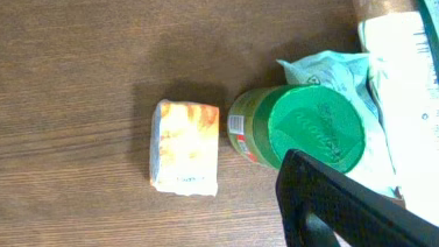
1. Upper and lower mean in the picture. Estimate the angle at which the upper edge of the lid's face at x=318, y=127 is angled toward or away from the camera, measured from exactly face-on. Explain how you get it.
Normal (right, down, forward): x=0.30, y=0.03, z=-0.95
Result: toward by 2°
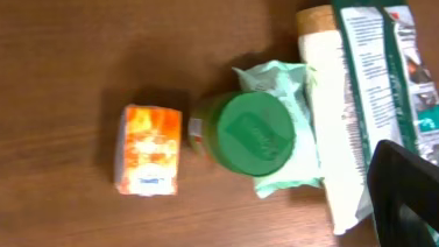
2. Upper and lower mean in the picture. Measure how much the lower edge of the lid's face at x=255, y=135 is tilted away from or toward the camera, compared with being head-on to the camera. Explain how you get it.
Normal (right, down, forward): x=0.34, y=0.02, z=-0.94
Result: away by 3°
